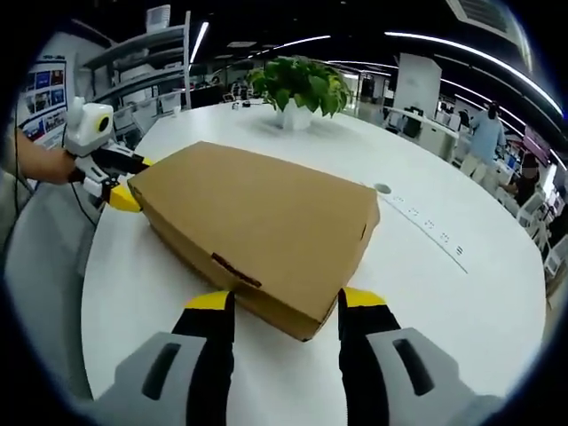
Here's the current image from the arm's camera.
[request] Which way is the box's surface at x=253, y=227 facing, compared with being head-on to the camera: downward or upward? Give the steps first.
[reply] Normal (right, down, forward): (0.01, -0.76, -0.65)
Result: Up.
